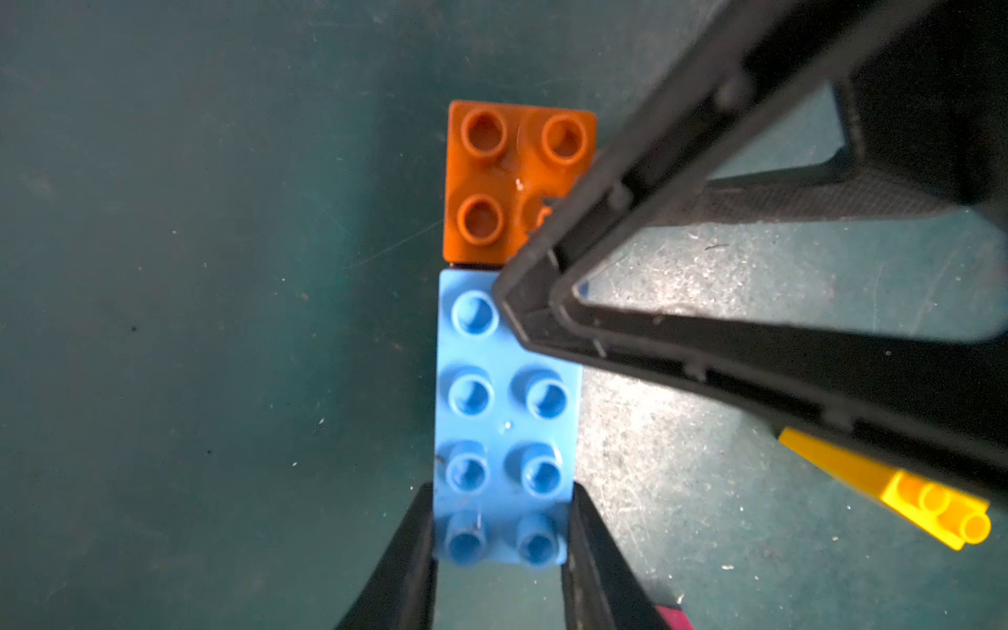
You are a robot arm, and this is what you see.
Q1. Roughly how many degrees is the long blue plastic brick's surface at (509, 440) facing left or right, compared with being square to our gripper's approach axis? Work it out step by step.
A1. Normal (right, down, forward): x=0.05, y=0.06, z=-1.00
Fingers: x=-0.01, y=-0.47, z=0.88
Result: 2° right

